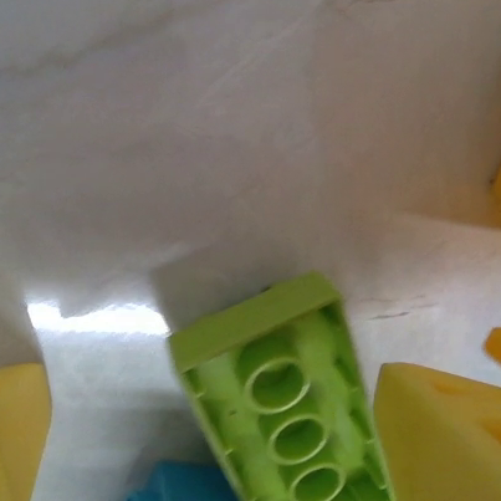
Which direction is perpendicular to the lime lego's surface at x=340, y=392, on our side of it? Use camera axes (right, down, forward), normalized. (0.31, 0.43, -0.85)
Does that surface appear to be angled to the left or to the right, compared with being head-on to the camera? Right
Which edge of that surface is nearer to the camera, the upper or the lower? Upper
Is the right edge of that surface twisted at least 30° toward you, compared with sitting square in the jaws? No
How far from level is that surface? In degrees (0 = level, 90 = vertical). 1°
